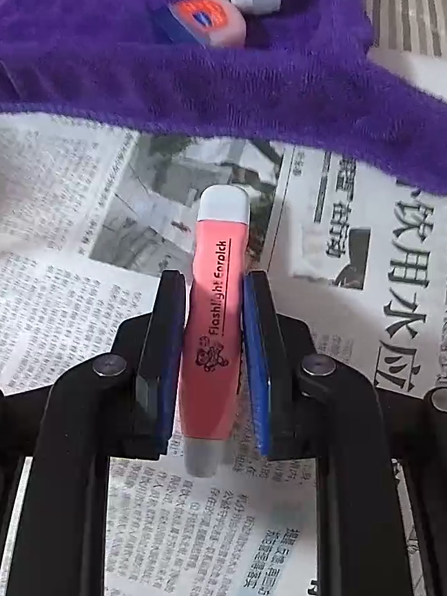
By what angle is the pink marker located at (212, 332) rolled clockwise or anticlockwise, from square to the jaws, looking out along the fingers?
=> 7° clockwise
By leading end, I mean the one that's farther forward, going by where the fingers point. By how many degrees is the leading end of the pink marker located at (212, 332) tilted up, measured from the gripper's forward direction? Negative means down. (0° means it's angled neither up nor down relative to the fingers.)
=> 47
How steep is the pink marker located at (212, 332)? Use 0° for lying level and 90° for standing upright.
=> 2°
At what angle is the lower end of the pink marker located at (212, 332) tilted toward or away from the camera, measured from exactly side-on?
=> 8° toward
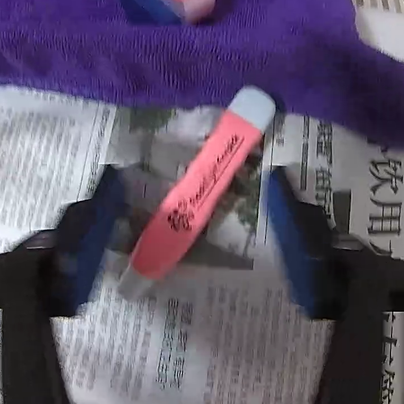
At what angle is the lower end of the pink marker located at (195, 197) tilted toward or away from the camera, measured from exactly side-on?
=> 3° toward
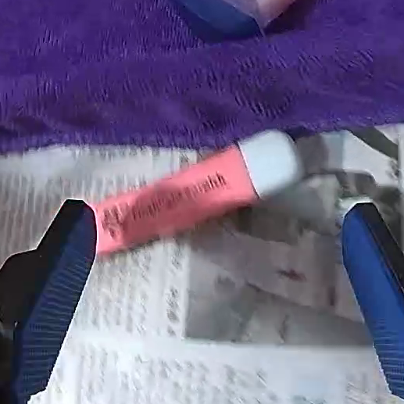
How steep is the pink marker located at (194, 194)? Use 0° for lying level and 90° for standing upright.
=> 1°
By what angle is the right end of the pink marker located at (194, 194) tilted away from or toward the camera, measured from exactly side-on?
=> 17° toward
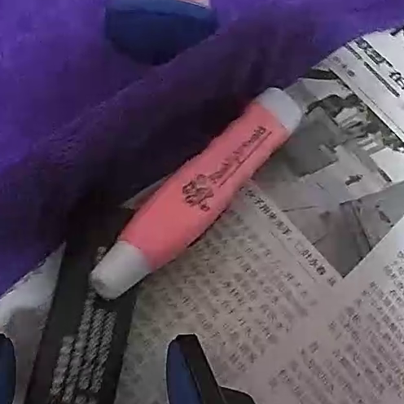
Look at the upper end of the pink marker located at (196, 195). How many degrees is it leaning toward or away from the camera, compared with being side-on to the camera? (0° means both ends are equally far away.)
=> 35° away
